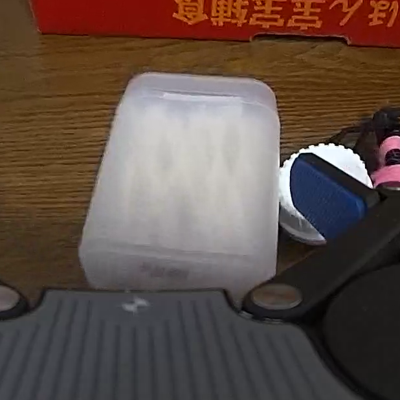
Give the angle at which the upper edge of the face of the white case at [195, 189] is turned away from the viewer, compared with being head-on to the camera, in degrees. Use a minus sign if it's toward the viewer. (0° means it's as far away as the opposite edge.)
30
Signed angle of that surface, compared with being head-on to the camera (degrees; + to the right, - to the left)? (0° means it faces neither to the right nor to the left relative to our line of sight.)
6
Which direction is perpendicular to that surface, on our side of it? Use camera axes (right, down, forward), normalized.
[0.10, -0.49, -0.87]
